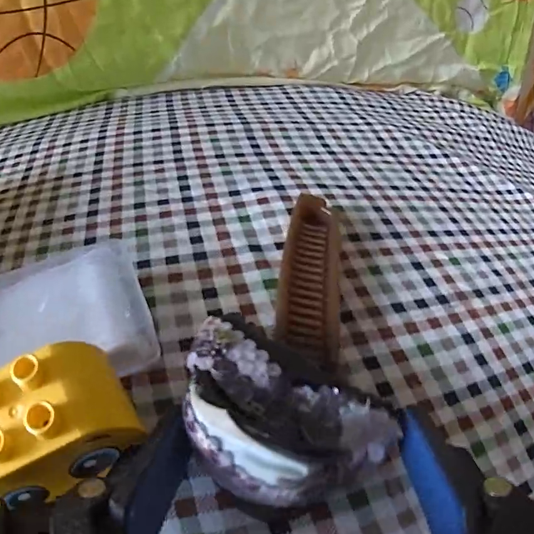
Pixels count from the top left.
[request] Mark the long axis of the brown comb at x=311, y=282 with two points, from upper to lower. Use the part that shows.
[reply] x=312, y=192 and x=309, y=372
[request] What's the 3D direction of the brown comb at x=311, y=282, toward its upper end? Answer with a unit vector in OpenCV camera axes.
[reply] [0.09, -0.73, 0.68]
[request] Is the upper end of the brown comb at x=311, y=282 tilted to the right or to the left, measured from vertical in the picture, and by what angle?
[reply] 1° right
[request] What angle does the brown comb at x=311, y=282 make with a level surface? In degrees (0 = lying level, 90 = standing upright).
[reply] 3°
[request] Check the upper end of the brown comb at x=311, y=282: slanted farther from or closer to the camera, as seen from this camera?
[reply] farther
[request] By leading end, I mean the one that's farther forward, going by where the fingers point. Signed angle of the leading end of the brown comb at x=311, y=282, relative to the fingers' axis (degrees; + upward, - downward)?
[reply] 38
